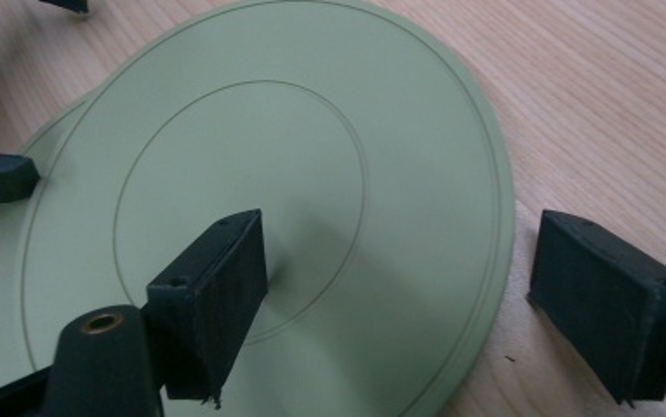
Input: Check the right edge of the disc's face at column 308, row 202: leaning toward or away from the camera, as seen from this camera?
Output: Toward
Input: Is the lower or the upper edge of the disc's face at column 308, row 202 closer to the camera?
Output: Lower
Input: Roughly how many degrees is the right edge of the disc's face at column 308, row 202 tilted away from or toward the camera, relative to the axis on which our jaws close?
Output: Toward by 10 degrees
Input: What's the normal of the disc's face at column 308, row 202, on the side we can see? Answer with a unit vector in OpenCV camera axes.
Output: x=-0.25, y=-0.27, z=-0.93
